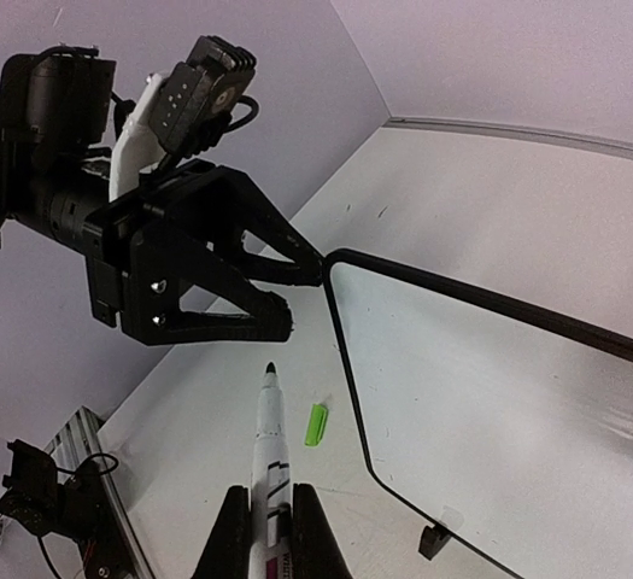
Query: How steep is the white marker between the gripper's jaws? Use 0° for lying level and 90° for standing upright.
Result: 14 deg
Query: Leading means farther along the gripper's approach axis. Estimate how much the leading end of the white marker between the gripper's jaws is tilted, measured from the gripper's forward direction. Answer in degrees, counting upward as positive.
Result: 1
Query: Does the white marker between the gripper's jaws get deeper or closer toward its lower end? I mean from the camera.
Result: closer
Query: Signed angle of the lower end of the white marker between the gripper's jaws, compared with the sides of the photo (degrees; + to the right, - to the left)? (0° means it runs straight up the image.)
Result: -1
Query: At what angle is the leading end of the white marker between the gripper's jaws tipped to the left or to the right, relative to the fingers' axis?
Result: 1 deg to the right
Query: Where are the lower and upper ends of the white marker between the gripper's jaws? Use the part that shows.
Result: (x=270, y=578) and (x=273, y=363)
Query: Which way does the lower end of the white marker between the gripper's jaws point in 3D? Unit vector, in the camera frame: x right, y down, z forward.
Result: [0.08, 0.46, -0.89]
